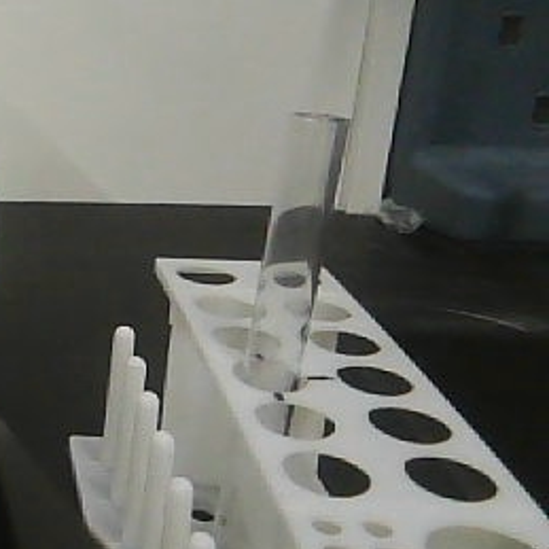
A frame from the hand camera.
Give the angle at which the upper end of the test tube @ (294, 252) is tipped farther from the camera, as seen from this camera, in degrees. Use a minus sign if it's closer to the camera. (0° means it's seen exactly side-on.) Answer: -26
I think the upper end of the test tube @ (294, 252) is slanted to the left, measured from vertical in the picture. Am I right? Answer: no
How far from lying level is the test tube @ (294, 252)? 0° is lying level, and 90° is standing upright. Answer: 84 degrees
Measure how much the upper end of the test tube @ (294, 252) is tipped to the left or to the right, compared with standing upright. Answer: right by 2 degrees
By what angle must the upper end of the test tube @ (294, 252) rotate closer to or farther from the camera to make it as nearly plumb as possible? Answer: turn it farther from the camera by 5 degrees
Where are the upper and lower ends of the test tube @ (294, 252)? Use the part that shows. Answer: (322, 114) and (267, 389)
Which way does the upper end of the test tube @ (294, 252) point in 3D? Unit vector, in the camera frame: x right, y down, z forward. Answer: [0.17, -0.88, -0.45]
